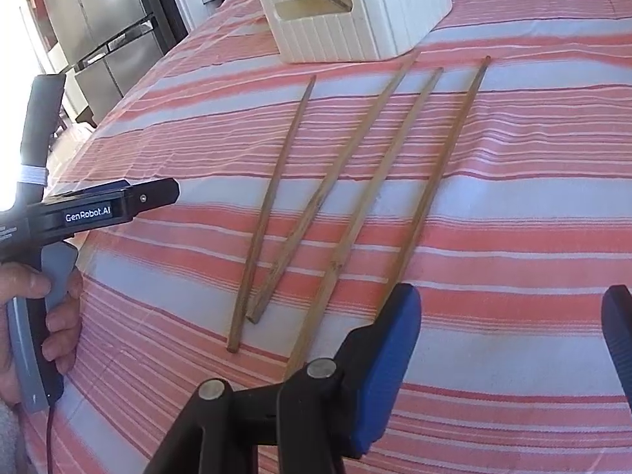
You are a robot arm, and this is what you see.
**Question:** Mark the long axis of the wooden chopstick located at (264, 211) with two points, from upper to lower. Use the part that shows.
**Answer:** (315, 75) and (233, 352)

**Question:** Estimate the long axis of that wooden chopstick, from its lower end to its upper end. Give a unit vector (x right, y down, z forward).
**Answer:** (0.16, -0.80, 0.58)

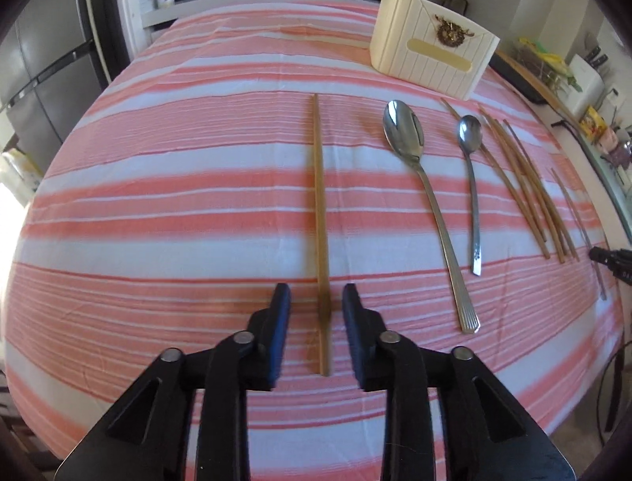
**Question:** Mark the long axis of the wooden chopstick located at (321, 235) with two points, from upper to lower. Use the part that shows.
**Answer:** (315, 94) and (326, 375)

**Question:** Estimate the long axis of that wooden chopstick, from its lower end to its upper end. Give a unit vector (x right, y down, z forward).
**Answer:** (-0.02, -0.90, 0.44)

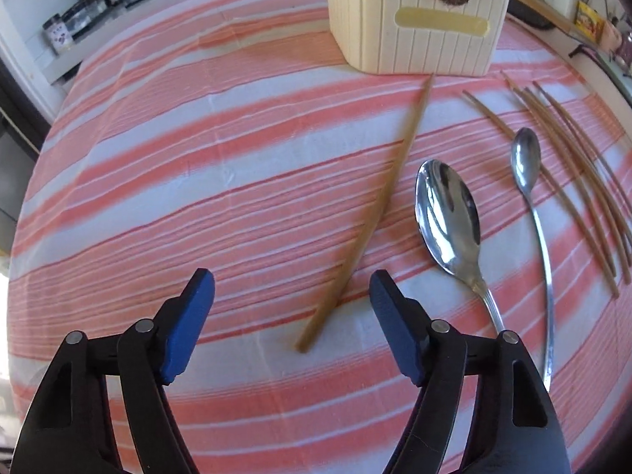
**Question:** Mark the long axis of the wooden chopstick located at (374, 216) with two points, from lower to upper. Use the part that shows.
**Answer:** (298, 351) and (432, 74)

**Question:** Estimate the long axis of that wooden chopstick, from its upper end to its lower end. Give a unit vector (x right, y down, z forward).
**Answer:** (-0.49, 0.82, -0.30)

